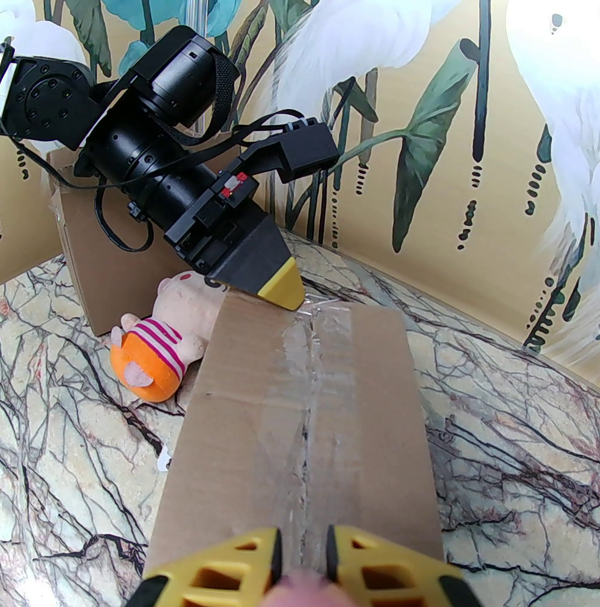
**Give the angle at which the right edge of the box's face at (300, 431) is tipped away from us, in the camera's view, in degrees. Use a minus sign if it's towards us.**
7

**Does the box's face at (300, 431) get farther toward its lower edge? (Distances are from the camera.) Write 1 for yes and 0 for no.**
0

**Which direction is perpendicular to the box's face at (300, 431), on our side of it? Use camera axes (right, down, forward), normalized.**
[0.10, -0.81, -0.58]

